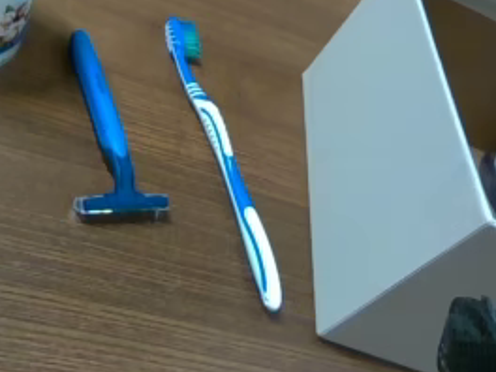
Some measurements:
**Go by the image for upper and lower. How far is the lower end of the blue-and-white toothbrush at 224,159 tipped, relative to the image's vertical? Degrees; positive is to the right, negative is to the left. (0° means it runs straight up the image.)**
21

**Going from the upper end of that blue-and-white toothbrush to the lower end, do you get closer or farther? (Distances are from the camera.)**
closer

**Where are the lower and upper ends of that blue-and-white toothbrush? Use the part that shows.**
283,308 and 169,18

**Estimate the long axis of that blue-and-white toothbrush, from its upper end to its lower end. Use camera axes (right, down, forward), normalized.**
(0.33, 0.82, -0.47)

